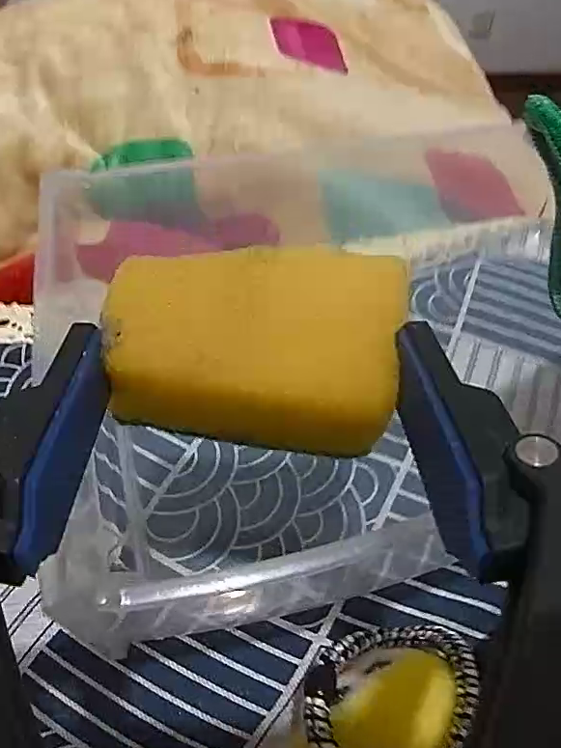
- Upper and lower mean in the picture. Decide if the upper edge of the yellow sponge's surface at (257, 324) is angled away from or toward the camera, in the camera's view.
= Away
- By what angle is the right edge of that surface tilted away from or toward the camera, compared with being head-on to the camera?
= Away by 2 degrees
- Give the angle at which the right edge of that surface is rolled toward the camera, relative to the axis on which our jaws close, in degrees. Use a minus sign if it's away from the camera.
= -1
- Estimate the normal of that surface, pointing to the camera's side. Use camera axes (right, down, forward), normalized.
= (0.07, -0.39, -0.92)
